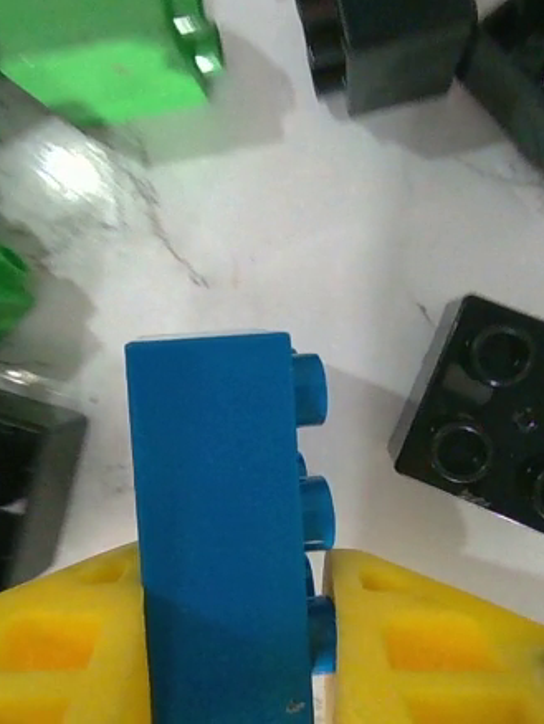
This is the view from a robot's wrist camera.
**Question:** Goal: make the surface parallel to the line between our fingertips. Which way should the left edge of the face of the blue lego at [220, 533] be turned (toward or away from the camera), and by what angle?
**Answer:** turn it away from the camera by 5°

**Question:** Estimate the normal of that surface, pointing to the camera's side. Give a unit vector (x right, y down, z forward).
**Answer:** [0.12, 0.05, -0.99]

